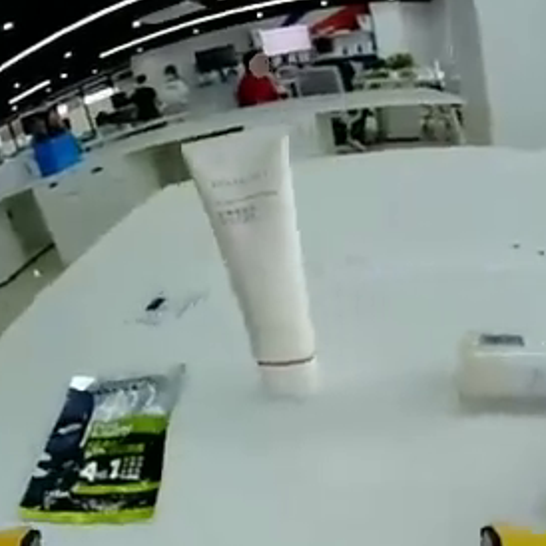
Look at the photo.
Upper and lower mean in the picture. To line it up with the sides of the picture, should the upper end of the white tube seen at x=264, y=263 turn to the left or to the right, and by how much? Turn it 13° right
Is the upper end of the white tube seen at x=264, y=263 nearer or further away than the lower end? Nearer
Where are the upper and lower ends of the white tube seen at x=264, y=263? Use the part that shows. x=233, y=132 and x=294, y=395
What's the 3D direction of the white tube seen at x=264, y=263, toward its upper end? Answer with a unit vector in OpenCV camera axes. x=-0.20, y=-0.90, z=-0.40
